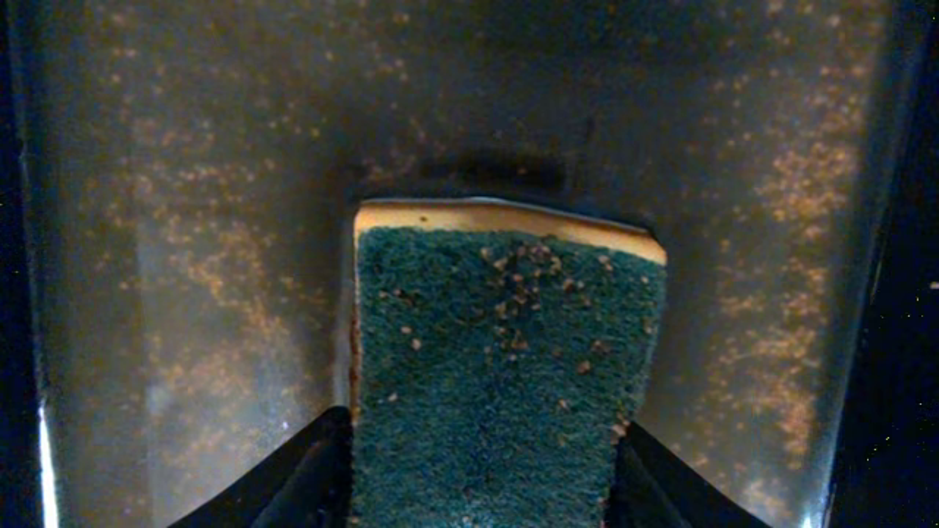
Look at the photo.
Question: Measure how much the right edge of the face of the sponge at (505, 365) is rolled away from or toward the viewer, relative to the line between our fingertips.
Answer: 0 degrees

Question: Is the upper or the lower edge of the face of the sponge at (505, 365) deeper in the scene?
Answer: the lower edge

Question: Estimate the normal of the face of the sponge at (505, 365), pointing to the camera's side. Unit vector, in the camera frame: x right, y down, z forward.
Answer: (-0.02, 0.13, -0.99)

